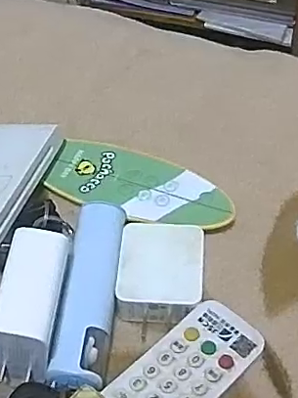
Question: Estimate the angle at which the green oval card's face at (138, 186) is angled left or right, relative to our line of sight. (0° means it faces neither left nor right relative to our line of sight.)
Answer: 2° left.

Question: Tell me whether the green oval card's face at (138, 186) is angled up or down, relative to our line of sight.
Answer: Up.

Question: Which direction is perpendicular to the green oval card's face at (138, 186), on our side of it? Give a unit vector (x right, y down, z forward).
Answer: x=-0.01, y=-0.66, z=-0.75

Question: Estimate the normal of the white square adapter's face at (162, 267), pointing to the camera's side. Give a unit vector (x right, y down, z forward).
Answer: x=-0.01, y=-0.62, z=-0.78

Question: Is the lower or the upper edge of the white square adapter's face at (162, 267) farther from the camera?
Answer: Upper.

